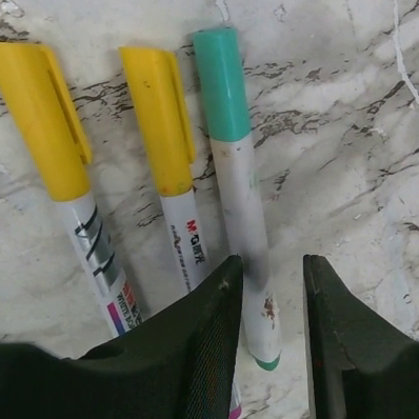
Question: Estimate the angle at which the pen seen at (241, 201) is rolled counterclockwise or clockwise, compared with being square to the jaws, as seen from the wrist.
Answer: 6° counterclockwise.

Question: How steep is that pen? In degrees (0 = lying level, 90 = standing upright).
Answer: 1°.

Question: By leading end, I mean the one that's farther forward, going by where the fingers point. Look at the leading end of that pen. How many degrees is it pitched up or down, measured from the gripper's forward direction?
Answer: 66° up.

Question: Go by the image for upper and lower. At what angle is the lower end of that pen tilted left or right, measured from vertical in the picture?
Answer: 10° right.

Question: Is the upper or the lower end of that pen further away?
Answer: Lower.

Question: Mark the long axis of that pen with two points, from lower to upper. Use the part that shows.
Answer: (270, 370) and (212, 29)

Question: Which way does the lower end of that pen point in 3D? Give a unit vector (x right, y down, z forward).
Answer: (0.18, 0.89, 0.42)

